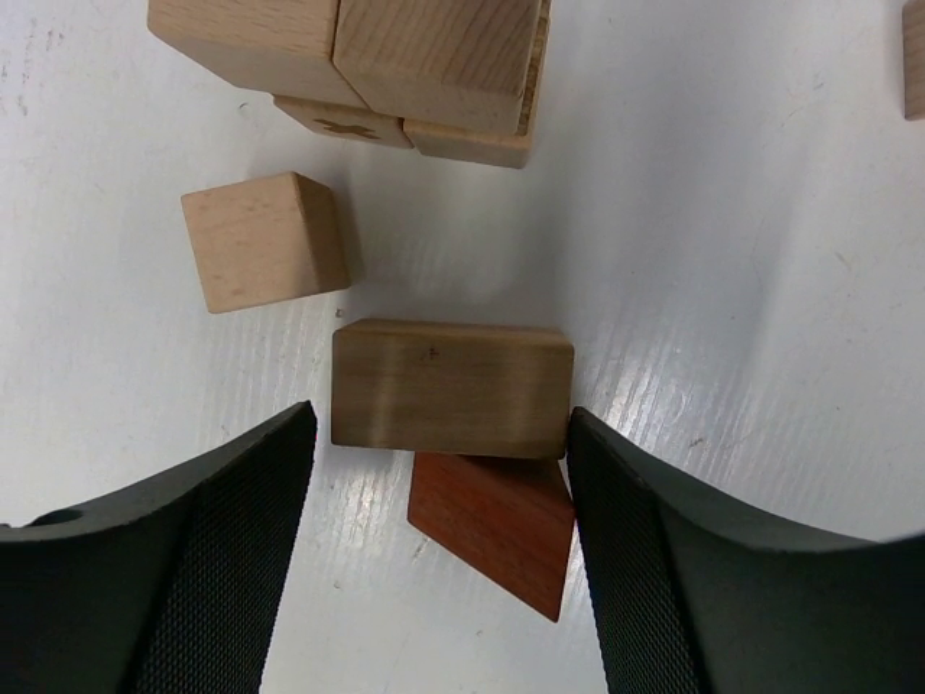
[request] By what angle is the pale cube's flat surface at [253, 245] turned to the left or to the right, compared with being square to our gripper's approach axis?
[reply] To the left by 4 deg
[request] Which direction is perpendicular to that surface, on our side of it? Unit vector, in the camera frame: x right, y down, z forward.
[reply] x=-0.06, y=0.16, z=-0.98
